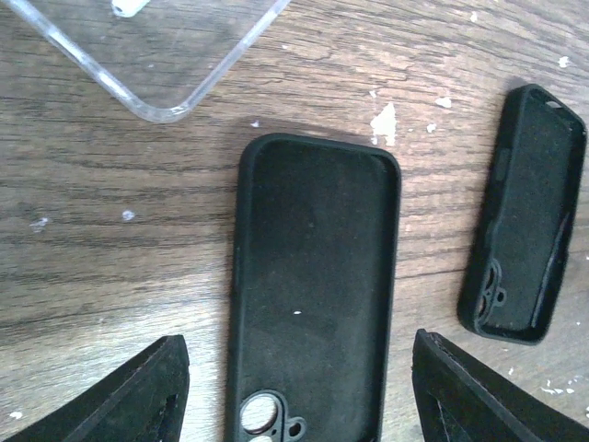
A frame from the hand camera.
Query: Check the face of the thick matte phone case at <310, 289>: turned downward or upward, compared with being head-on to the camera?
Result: Down
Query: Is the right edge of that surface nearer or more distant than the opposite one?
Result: More distant
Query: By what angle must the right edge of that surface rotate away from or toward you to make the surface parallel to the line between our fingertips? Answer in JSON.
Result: {"turn": "toward", "degrees": 27}
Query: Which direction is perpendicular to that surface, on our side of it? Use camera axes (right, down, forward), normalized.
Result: [0.43, 0.08, -0.90]
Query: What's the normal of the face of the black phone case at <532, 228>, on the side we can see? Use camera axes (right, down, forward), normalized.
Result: [0.42, 0.06, -0.90]
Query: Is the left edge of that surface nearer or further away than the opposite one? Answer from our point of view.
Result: Nearer
